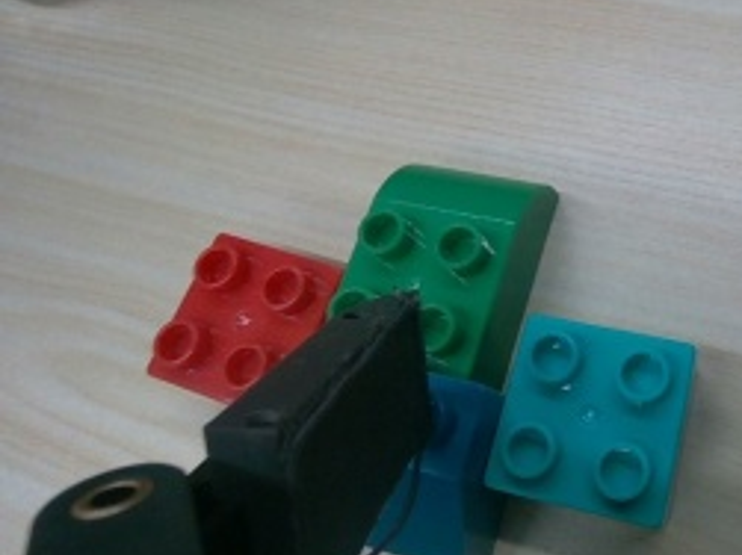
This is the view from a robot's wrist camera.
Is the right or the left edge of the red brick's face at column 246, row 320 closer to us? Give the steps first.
Normal (right, down, forward): (-0.45, -0.31, -0.84)
Result: right

